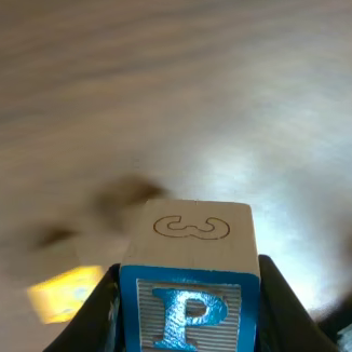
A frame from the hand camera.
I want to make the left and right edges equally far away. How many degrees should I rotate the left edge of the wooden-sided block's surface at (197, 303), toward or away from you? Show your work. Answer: Normal (right, down, forward): x=-0.09, y=0.33, z=-0.94
Result: Turn it toward me by 3°
